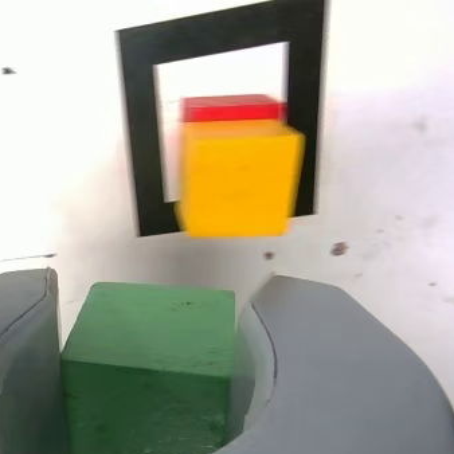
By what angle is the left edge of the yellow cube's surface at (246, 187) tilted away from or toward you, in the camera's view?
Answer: toward by 12 degrees
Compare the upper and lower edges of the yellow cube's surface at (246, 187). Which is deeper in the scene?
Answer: lower
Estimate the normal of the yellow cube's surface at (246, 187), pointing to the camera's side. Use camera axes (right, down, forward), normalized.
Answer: [0.17, 0.34, -0.93]
